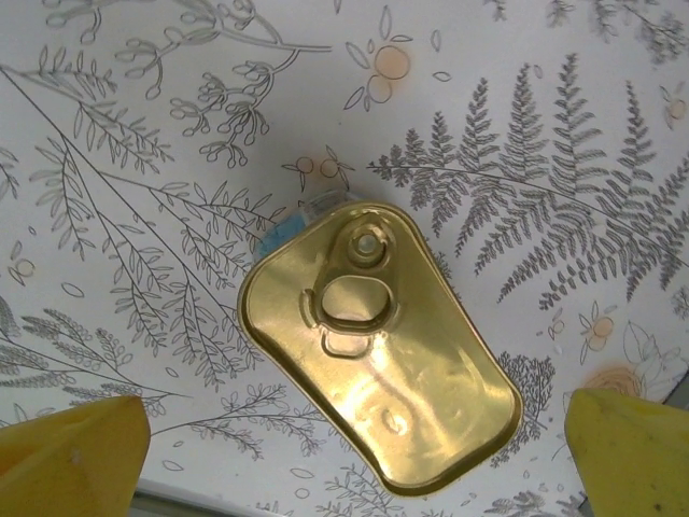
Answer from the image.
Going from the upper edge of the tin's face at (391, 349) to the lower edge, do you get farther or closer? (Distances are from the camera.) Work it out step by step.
Normal (right, down, forward): [0.14, 0.28, -0.95]
Result: Farther
